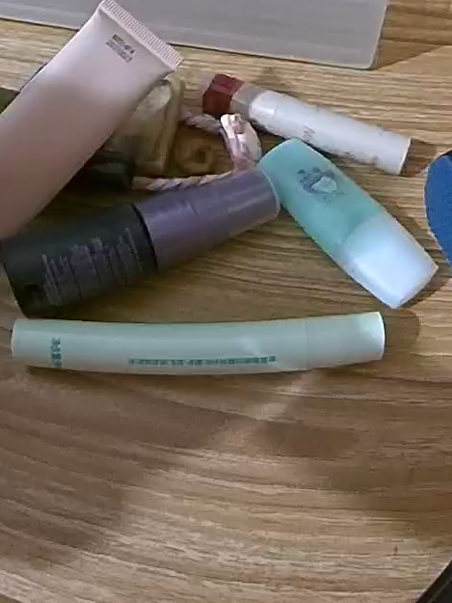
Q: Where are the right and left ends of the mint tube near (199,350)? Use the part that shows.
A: (387,335) and (11,341)
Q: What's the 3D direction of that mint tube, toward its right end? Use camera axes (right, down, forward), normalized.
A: x=1.00, y=-0.03, z=0.00
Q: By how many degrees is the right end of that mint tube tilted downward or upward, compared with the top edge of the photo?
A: up by 1°
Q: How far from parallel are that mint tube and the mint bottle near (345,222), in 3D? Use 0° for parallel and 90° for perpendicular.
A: 54°
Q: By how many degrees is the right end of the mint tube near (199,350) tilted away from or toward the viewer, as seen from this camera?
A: toward by 3°
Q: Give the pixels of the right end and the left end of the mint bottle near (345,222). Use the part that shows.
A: (422,291) and (269,151)
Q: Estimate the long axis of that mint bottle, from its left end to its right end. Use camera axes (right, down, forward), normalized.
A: x=0.60, y=0.73, z=-0.32
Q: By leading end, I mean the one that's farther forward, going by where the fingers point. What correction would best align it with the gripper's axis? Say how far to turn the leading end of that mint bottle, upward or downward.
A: turn it down by 18°
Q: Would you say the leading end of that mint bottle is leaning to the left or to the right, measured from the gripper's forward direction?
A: left
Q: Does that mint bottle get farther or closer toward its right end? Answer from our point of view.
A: closer
